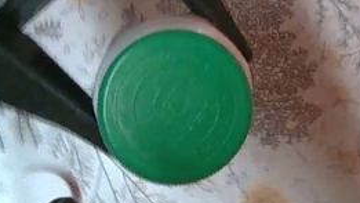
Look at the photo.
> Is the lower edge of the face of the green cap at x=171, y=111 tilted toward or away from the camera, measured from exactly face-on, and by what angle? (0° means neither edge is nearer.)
5 degrees away from the camera
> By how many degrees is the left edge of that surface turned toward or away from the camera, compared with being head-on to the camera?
0 degrees
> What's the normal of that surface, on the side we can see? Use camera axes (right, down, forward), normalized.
x=0.02, y=0.07, z=-1.00
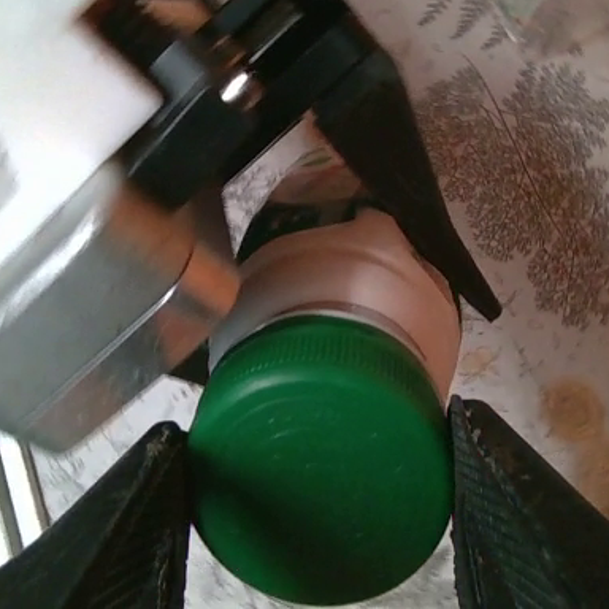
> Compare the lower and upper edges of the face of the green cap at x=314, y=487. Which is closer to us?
the upper edge
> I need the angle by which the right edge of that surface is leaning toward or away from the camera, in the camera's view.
4 degrees toward the camera
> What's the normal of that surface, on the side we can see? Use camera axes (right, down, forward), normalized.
x=-0.07, y=0.38, z=-0.92
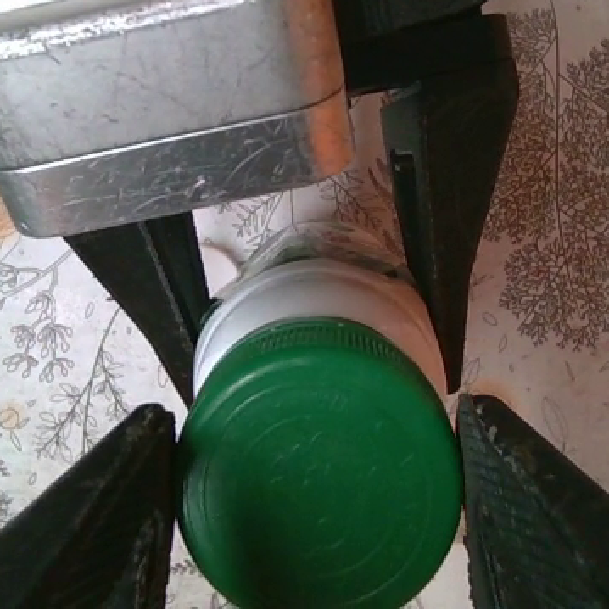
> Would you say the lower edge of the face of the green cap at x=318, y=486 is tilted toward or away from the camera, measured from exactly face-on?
away from the camera
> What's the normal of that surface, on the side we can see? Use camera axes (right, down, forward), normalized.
x=-0.01, y=0.19, z=-0.98
